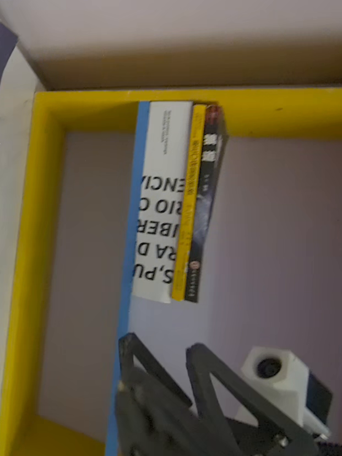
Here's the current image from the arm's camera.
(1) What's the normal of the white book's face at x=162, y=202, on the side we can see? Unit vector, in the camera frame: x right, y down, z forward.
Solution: x=0.05, y=-0.01, z=-1.00
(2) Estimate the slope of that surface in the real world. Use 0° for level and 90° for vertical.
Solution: 90 degrees
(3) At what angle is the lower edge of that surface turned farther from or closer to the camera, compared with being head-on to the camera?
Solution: Closer to the camera by 4 degrees
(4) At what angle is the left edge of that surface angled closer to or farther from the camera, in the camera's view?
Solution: Closer to the camera by 2 degrees
